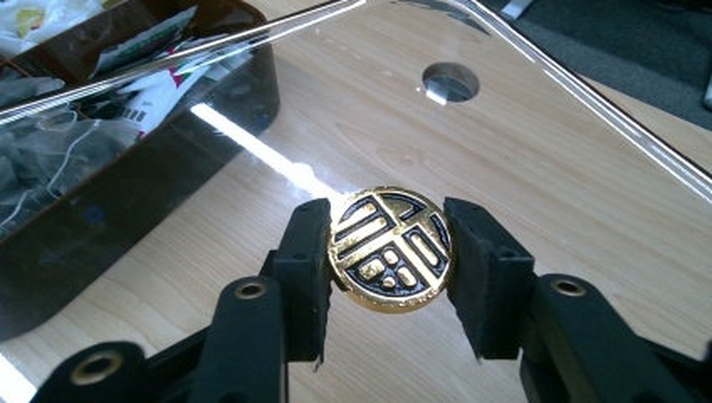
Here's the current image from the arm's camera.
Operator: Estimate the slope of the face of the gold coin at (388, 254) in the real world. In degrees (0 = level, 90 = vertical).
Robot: 5 degrees
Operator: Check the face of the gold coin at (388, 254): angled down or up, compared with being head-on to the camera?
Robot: up
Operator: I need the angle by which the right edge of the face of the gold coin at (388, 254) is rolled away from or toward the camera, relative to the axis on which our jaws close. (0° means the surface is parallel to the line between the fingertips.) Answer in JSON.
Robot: {"direction": "toward", "degrees": 2}
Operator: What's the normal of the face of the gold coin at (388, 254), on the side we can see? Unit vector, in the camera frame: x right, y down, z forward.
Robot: (-0.02, -0.49, -0.87)
